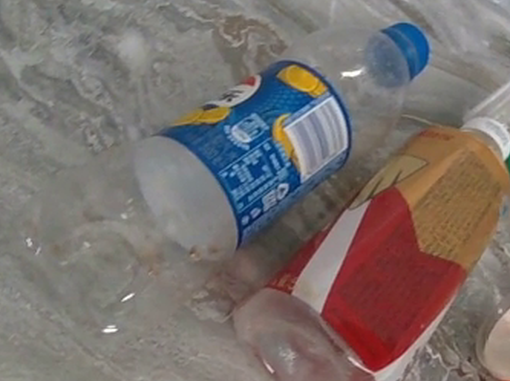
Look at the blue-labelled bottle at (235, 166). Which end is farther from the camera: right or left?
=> The right end.
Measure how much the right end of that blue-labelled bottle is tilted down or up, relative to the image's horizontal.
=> Up by 35°.
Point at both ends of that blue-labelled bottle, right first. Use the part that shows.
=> (423, 34) and (53, 294)
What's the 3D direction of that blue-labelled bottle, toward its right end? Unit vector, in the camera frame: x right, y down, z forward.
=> (0.63, -0.48, 0.61)
